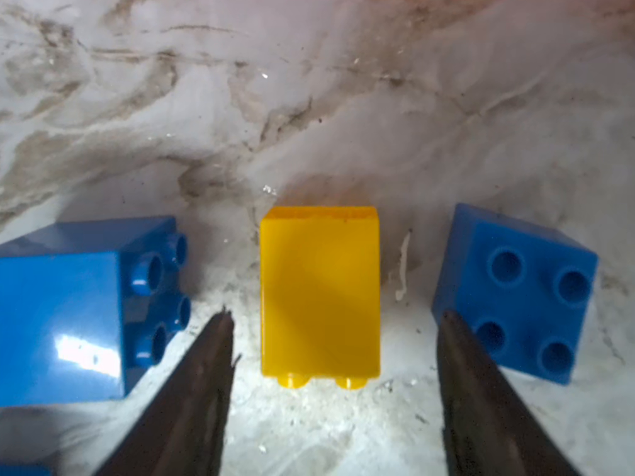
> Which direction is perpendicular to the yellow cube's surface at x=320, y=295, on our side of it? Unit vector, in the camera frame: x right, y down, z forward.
x=-0.09, y=0.23, z=-0.97
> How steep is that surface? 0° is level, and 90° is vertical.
3°
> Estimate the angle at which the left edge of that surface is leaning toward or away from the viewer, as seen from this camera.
Away by 5°
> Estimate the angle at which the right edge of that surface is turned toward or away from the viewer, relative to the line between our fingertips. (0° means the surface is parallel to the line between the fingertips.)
Toward by 3°
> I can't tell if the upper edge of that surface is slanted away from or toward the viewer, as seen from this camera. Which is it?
Toward
